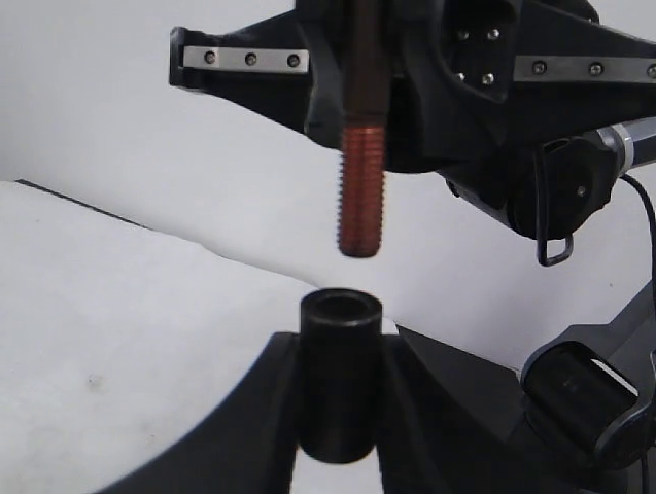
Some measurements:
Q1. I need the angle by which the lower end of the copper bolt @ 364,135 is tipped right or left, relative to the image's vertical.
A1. Left by 2 deg

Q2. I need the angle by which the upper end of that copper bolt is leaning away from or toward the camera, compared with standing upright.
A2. Away from the camera by 1 deg

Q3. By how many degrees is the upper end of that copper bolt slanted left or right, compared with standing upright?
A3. Left by 18 deg

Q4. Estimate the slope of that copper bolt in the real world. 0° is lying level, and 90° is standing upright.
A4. 72 deg

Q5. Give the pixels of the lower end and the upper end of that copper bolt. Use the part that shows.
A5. 359,257 and 370,0

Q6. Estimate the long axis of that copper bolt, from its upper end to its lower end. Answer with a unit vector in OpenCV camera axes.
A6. [-0.02, 0.95, 0.31]

